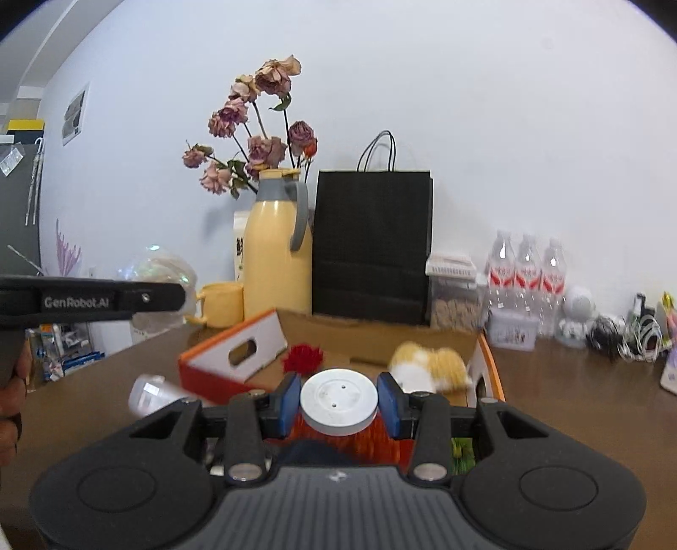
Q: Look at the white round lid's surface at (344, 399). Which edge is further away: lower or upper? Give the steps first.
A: Normal (right, down, forward): [-0.03, -0.77, -0.64]
Result: Upper.
